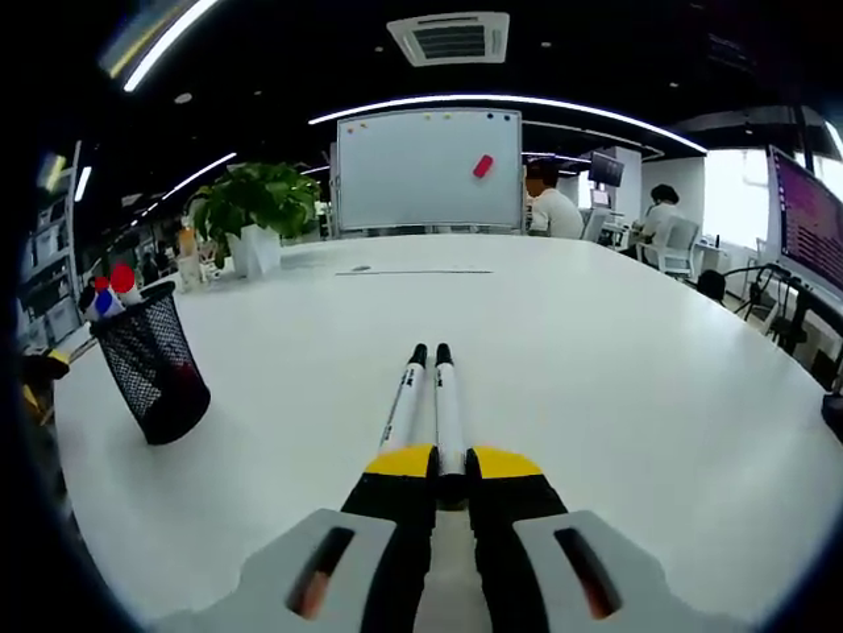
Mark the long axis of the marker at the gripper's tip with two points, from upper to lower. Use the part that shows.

(443, 343) and (455, 504)

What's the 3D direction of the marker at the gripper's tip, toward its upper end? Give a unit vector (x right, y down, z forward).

x=0.04, y=-0.35, z=0.94

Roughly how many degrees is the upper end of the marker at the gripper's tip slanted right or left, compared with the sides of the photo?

4 deg left

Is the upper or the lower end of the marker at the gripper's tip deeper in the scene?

upper

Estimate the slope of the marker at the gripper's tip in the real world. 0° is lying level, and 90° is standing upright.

3 deg

